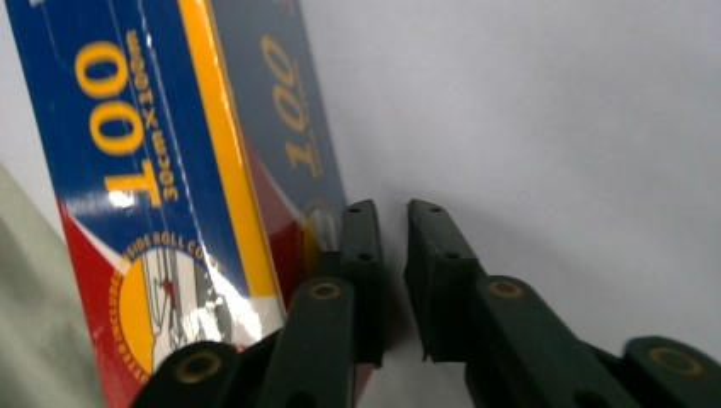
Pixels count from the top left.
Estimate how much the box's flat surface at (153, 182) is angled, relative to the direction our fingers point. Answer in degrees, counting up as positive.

12

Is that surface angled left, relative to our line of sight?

yes

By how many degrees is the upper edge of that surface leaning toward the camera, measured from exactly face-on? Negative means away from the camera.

4

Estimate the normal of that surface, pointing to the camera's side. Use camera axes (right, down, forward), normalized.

(-0.26, 0.10, -0.96)

